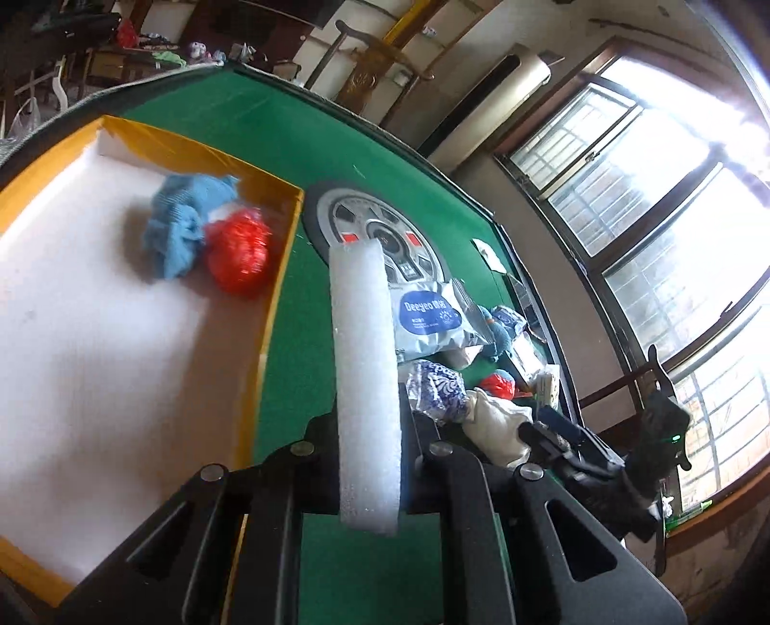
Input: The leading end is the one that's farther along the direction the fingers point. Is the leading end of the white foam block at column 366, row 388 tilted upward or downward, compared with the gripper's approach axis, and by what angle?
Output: up by 61 deg
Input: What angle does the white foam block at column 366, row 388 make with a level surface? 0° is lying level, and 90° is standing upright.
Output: 19 deg
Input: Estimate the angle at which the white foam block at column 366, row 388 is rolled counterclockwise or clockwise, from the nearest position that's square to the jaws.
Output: CCW by 4 deg
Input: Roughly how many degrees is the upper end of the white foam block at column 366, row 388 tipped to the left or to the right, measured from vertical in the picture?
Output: left by 3 deg
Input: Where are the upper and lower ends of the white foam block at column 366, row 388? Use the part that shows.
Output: column 358, row 240 and column 375, row 534
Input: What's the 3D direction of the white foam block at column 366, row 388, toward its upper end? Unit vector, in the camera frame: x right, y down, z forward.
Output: x=-0.07, y=-0.97, z=0.25
